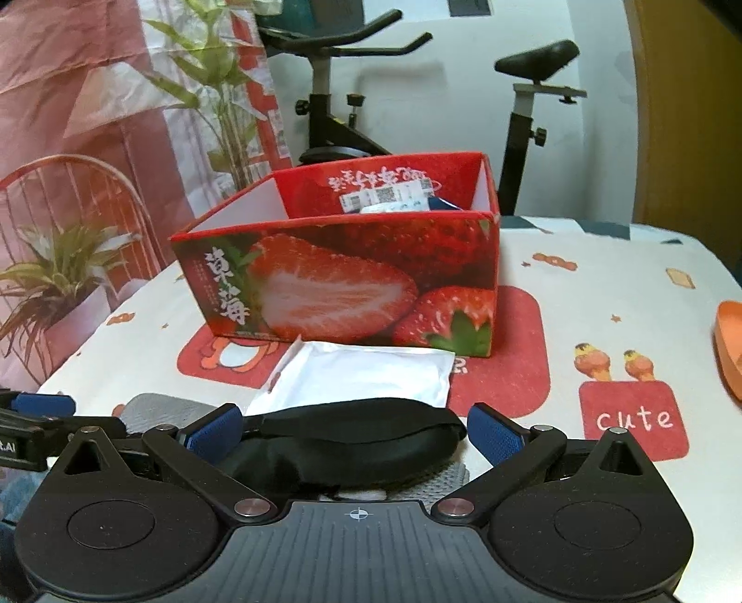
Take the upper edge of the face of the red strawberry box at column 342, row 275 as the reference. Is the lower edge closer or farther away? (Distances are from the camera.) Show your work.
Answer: Normal (right, down, forward): [-0.28, 0.57, -0.77]
Result: Farther away.
